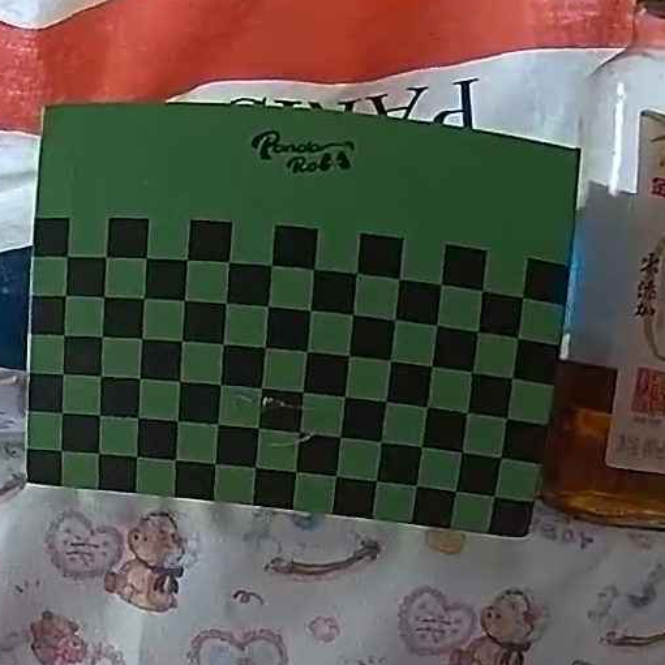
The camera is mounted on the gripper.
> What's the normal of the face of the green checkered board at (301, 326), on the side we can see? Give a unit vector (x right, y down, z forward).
x=0.00, y=0.06, z=-1.00
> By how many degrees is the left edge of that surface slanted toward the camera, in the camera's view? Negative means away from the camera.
-2
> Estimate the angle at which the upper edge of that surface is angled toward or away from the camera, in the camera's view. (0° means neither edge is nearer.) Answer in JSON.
{"direction": "toward", "degrees": 3}
